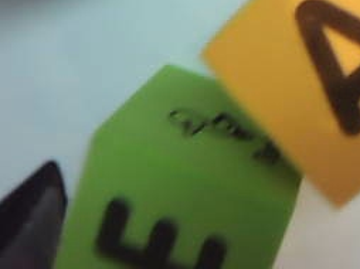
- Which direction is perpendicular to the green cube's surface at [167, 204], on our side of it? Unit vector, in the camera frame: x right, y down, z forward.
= (-0.32, 0.36, -0.88)
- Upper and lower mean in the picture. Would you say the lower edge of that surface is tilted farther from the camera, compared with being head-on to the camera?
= Yes.
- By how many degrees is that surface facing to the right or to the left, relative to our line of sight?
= To the left by 21°.
